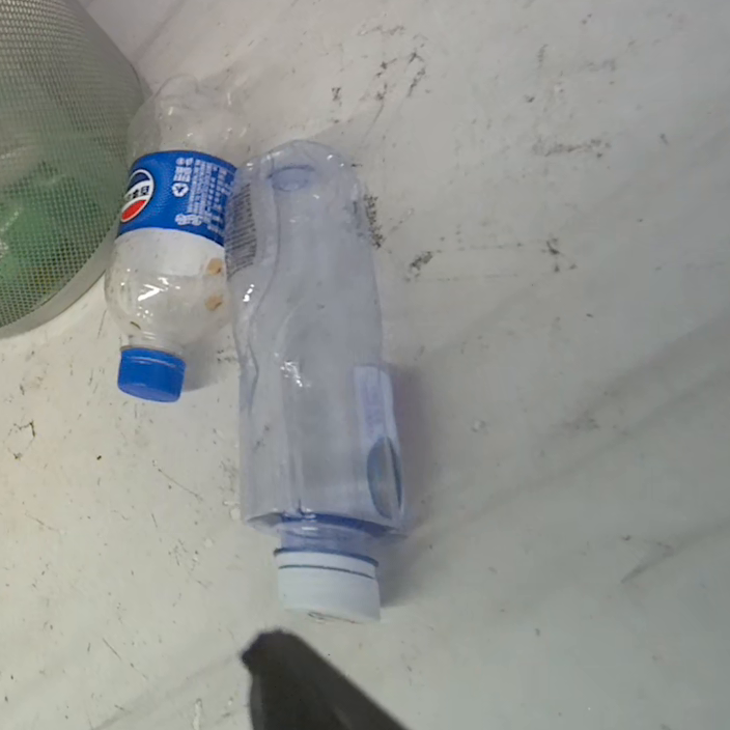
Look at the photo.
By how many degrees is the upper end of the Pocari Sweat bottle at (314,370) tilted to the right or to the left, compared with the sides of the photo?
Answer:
3 degrees to the left
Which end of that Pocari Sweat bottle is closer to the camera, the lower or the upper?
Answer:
The lower end
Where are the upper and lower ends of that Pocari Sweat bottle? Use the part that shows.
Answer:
(301,141) and (328,617)
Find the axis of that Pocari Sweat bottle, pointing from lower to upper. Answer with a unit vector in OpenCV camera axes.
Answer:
x=-0.05, y=-0.93, z=0.35
